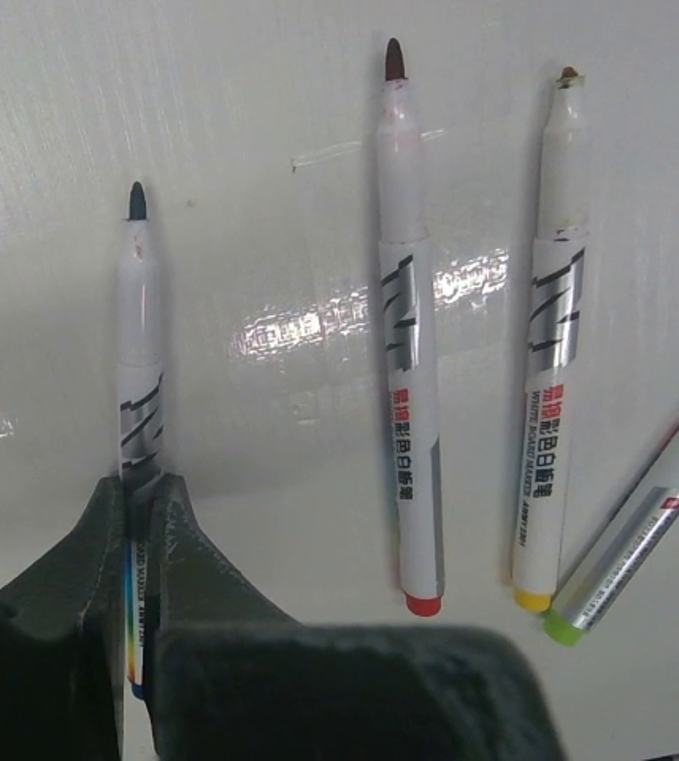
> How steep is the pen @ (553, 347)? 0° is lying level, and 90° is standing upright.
2 deg
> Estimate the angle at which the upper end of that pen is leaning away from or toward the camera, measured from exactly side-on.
toward by 26 deg
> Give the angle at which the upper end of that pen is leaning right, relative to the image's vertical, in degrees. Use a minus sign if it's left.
4
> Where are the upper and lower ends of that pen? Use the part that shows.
(573, 66) and (531, 610)
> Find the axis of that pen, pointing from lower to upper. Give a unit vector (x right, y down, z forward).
[-0.07, -0.91, -0.42]
